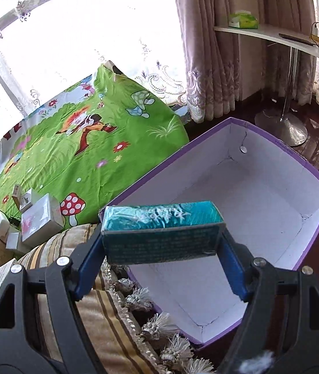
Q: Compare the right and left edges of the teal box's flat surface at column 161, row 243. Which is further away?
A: right
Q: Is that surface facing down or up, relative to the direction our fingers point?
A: down
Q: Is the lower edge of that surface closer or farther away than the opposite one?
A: farther away
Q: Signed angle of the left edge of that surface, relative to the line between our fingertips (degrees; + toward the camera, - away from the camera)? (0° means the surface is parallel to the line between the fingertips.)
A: 8
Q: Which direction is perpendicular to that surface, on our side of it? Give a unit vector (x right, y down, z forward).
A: x=0.12, y=0.43, z=-0.90
